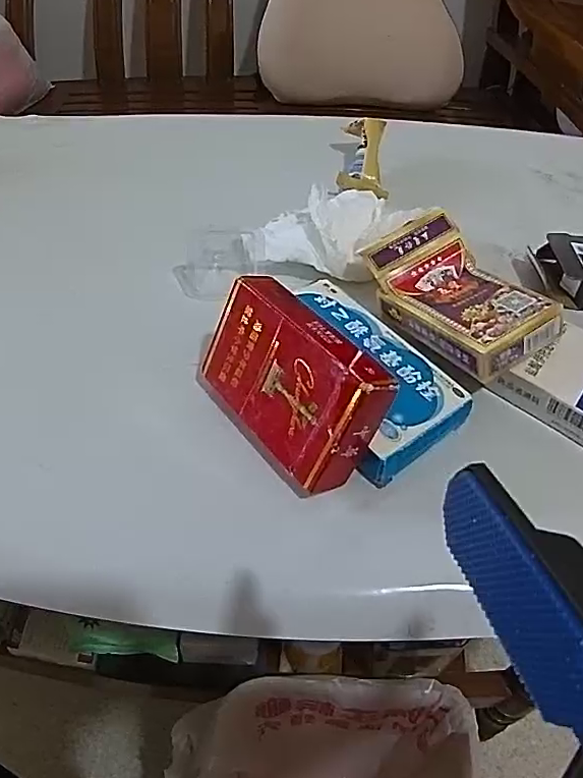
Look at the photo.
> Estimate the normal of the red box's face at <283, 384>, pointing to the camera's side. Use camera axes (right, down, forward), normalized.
[-0.68, 0.08, -0.73]
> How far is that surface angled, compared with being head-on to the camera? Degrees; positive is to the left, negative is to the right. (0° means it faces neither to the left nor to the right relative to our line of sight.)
44
